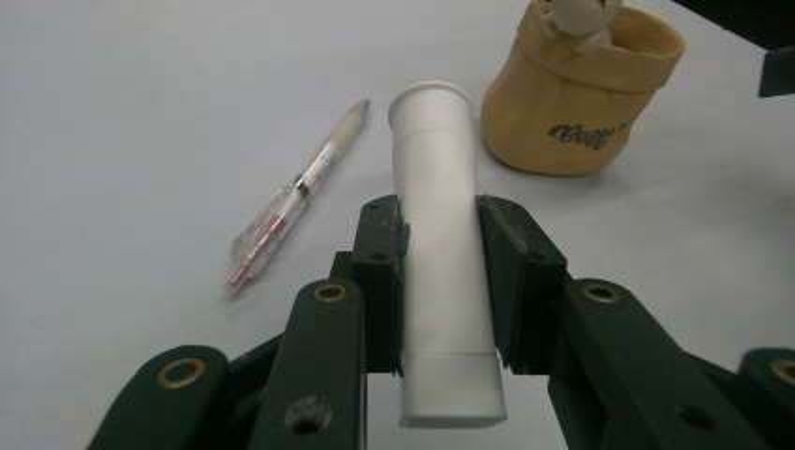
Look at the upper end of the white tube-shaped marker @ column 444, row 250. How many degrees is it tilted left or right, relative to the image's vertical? 2 degrees left
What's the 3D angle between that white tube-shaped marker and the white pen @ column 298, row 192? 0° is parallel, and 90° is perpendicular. 24 degrees
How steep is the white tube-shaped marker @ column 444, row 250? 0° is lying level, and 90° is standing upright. 13 degrees
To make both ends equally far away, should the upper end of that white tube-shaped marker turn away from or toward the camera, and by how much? turn it 30 degrees toward the camera
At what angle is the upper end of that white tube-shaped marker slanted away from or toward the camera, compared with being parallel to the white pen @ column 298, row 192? 15 degrees toward
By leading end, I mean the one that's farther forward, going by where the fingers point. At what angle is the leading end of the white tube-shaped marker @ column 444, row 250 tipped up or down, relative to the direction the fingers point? 44 degrees up
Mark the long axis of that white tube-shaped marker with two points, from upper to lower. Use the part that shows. column 436, row 81 and column 451, row 426
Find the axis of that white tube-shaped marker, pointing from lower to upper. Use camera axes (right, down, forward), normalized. (0.02, -0.88, 0.48)
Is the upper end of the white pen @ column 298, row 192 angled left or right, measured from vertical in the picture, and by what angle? 38 degrees right
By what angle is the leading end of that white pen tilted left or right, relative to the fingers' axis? 22 degrees right
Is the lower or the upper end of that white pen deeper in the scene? upper
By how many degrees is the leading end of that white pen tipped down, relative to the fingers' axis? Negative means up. -28
